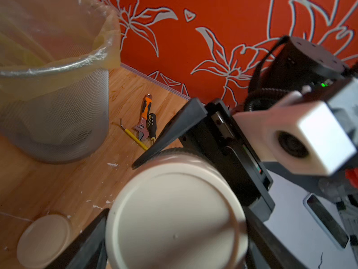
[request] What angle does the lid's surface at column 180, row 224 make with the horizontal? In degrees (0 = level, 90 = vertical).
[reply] 40°
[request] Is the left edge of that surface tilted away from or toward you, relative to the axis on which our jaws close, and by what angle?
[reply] 0°
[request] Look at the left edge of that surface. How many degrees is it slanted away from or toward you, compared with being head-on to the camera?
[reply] 2° toward
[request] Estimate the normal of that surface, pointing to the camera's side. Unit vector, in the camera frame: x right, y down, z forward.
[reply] (0.03, 0.04, -1.00)
